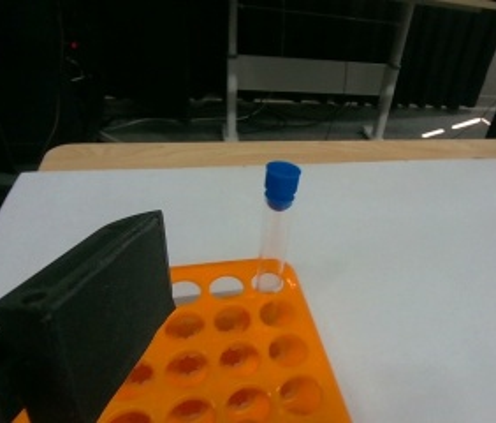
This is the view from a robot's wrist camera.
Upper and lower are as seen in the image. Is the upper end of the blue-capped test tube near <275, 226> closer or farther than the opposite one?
closer
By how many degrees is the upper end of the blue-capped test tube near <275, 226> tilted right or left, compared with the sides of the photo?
7° right
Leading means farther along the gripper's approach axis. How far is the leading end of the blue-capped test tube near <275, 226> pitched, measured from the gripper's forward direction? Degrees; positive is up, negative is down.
-71
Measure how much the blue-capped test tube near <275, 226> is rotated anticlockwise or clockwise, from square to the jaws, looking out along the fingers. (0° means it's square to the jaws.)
10° clockwise
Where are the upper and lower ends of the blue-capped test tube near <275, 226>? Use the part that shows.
<283, 161> and <268, 292>
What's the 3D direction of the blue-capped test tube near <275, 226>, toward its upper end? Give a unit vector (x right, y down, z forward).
[0.05, -0.79, -0.61]
